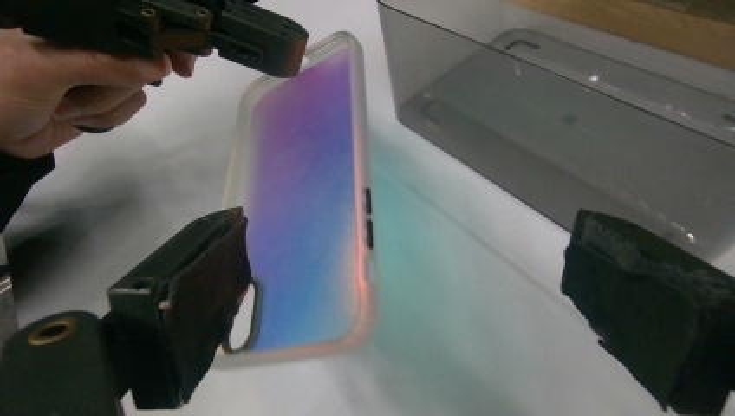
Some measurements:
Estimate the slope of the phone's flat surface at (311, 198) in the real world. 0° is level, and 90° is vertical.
23 degrees
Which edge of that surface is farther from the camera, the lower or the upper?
upper
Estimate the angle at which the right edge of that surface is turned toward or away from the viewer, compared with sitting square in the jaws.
toward by 33 degrees
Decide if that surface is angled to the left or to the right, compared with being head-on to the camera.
left
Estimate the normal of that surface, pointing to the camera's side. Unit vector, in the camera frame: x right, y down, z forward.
x=-0.54, y=-0.42, z=-0.73
